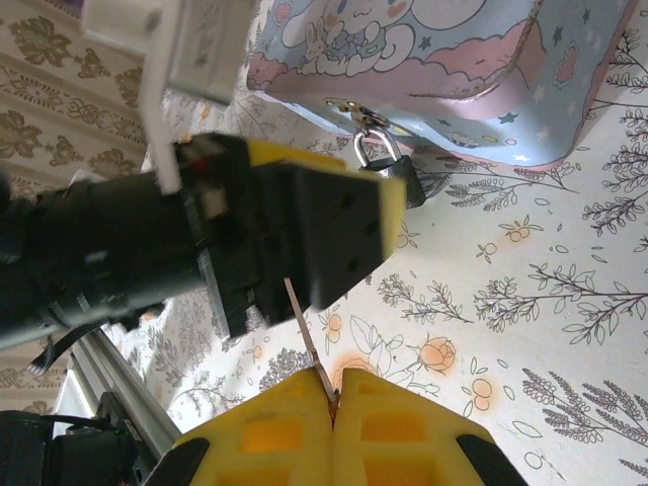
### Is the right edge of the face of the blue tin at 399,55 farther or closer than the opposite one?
closer

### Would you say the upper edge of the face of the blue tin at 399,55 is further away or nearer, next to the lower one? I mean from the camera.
further away

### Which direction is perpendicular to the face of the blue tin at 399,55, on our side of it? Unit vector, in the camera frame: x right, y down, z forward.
x=-0.71, y=-0.21, z=-0.67

